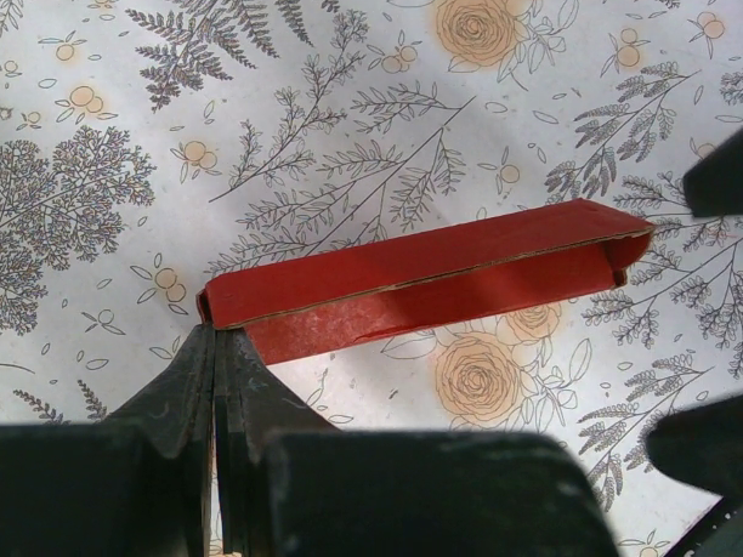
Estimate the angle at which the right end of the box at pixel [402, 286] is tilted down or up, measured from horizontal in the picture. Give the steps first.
Ends: right [654, 231]; left [202, 329]
Result: 12° up
